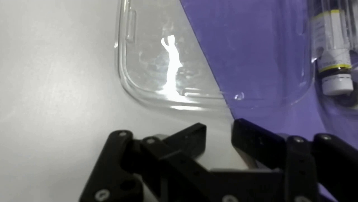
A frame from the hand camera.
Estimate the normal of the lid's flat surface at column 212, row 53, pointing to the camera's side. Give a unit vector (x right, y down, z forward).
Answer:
(0.25, -0.21, -0.94)
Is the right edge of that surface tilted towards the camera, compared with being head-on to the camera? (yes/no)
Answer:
no
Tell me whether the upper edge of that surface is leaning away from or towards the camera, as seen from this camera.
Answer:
away from the camera
